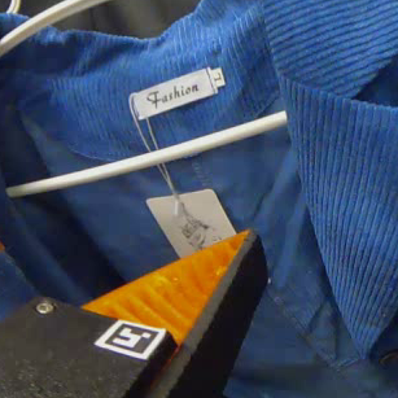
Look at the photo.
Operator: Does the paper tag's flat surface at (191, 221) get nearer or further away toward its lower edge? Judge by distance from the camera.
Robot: Further away
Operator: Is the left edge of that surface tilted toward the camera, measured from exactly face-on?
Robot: Nope
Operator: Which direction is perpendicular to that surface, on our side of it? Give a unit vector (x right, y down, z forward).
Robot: x=-0.28, y=0.54, z=-0.79
